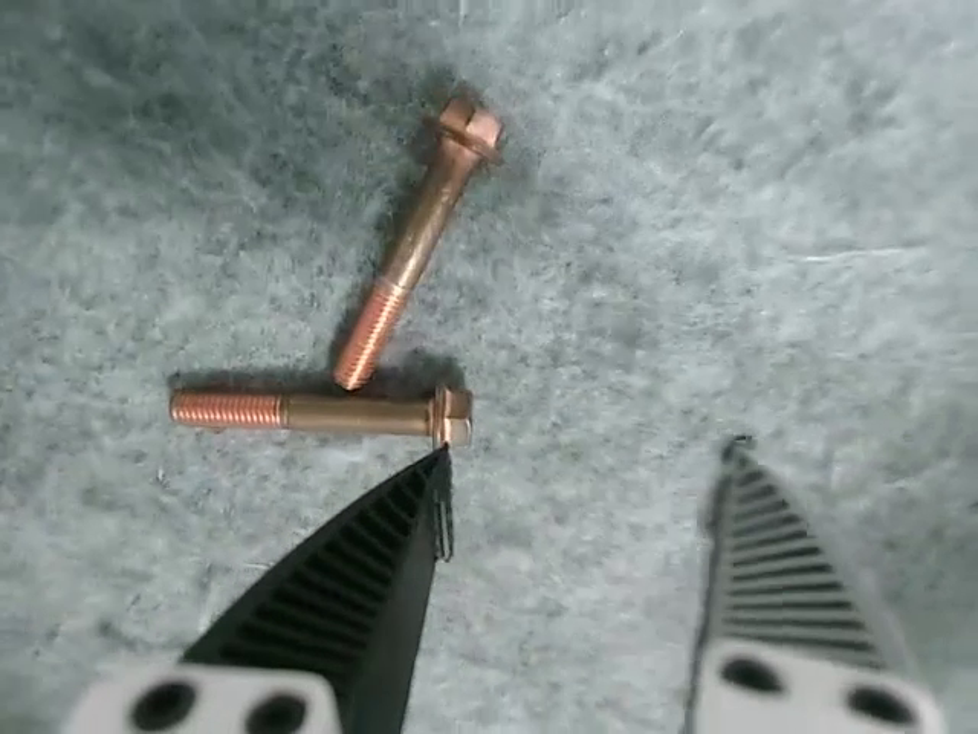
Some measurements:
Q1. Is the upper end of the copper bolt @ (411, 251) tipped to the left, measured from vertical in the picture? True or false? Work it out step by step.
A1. Ends: upper (482, 108); lower (344, 388)
Result: false

